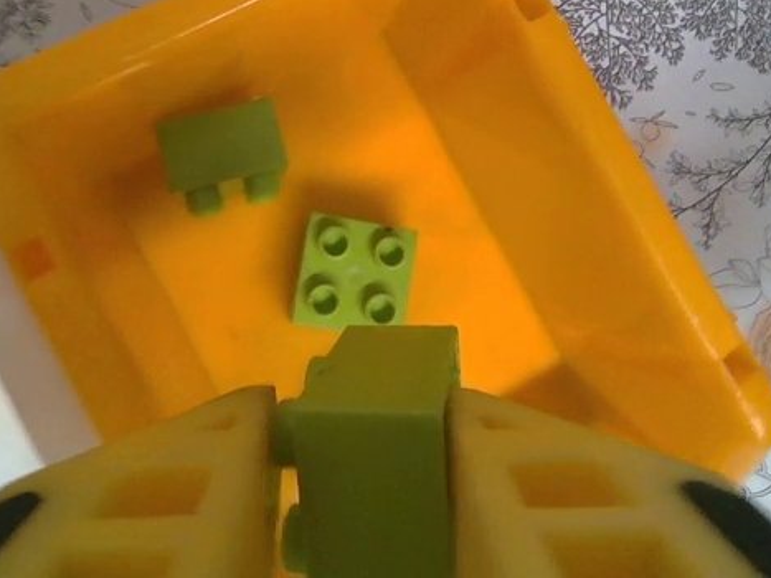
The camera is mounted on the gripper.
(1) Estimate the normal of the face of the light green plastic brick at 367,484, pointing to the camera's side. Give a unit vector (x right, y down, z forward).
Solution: x=-0.11, y=0.34, z=-0.93
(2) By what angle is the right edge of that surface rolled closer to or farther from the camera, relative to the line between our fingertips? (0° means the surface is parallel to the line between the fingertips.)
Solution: 9° closer.
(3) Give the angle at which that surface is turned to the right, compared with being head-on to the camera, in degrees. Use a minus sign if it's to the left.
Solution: -10
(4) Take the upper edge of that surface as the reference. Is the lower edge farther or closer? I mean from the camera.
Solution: Farther.
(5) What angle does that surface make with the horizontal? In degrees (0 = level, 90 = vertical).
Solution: 24°.
